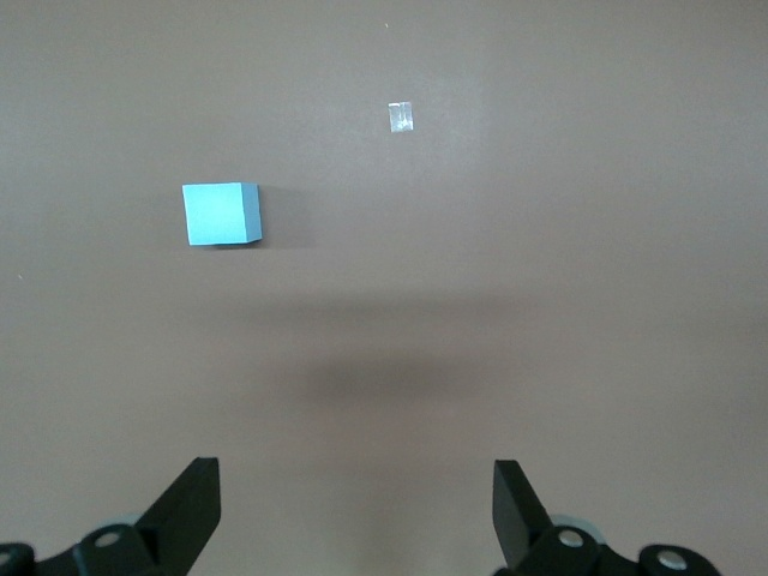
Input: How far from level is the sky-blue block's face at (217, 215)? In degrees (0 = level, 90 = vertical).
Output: 2 deg
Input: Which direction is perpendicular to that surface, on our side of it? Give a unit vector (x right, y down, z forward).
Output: [0.02, 0.22, -0.98]
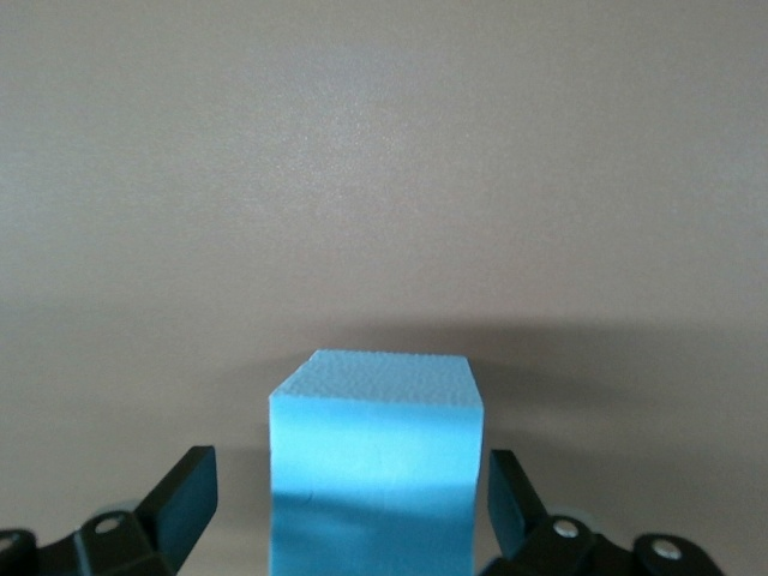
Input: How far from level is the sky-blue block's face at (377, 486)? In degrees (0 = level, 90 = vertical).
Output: 1 deg
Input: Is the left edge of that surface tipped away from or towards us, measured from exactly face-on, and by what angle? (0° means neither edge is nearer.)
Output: 8 deg away from us
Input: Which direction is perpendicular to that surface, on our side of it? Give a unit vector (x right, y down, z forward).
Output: [-0.11, 0.06, -0.99]
